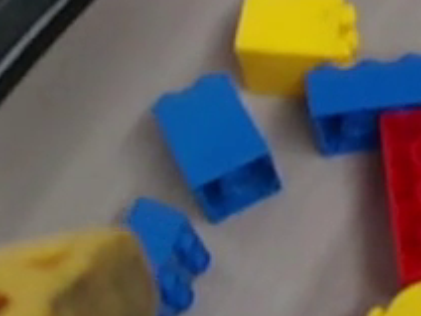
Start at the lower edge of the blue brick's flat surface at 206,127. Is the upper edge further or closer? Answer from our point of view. Further.
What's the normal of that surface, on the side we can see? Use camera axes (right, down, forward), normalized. [-0.26, -0.48, -0.84]
